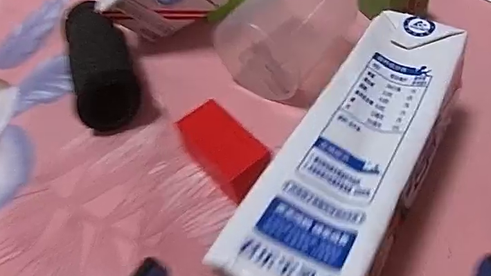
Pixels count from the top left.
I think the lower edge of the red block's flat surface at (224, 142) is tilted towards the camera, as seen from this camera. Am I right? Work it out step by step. Normal (right, down, forward): x=-0.17, y=-0.53, z=-0.83
Result: Yes.
